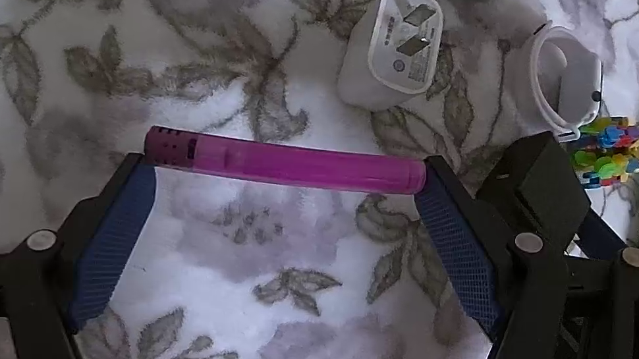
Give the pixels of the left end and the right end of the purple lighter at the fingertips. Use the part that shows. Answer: [144, 144] and [426, 179]
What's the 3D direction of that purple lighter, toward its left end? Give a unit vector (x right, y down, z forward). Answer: x=-0.98, y=-0.11, z=-0.16
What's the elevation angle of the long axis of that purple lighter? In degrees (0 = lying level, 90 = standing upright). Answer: 2°
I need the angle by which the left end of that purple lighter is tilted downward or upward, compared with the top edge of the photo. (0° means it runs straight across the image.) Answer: up by 7°
